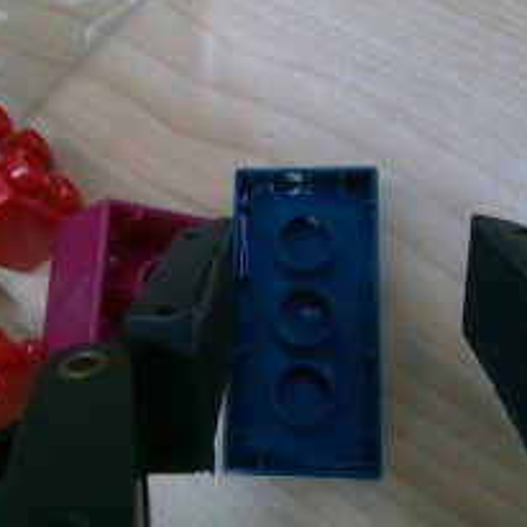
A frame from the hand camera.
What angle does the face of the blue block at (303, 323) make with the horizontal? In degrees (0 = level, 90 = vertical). 2 deg
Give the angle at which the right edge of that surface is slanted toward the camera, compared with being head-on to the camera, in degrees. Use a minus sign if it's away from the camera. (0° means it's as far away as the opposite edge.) 4
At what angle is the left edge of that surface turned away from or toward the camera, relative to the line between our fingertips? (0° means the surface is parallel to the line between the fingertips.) away by 4 deg
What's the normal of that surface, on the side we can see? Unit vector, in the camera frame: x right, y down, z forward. [-0.13, -0.17, -0.98]
